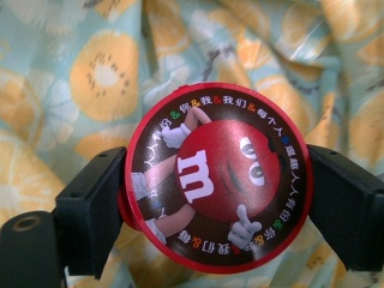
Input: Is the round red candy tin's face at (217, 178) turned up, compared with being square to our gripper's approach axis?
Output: Yes.
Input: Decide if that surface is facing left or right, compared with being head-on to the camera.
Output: Right.
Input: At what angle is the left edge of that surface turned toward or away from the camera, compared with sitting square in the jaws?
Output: 4° toward the camera.
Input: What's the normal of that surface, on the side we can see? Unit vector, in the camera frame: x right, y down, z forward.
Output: [0.07, -0.13, -0.99]
